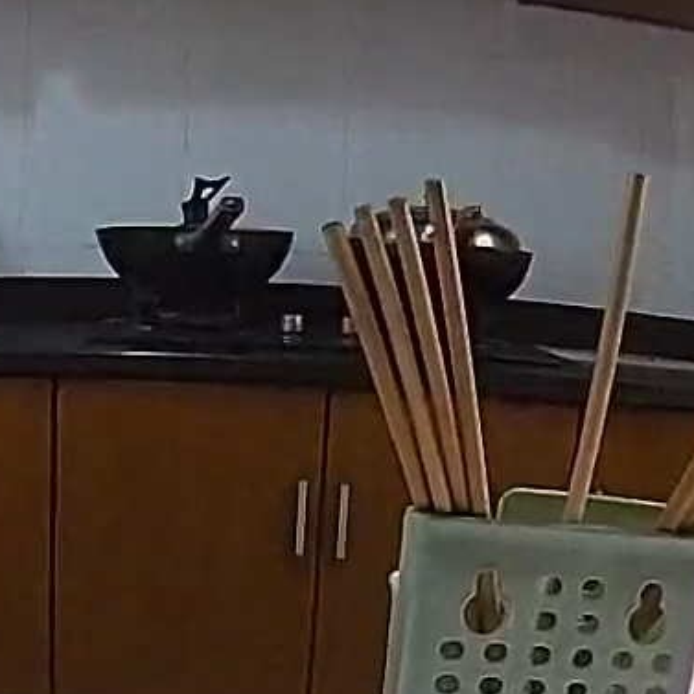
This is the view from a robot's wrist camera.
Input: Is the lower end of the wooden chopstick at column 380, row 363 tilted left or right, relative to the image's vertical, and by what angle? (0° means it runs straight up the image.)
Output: 18 deg right
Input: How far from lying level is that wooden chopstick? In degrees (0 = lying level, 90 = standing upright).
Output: 57 deg
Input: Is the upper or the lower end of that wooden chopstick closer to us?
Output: upper
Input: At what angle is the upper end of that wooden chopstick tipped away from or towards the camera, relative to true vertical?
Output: 27 deg towards
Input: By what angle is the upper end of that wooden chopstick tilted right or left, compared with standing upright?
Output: 21 deg left
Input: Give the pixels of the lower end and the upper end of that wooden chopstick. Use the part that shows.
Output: column 423, row 505 and column 333, row 222
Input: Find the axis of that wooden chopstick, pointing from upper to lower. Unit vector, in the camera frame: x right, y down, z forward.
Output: x=0.28, y=0.85, z=0.46
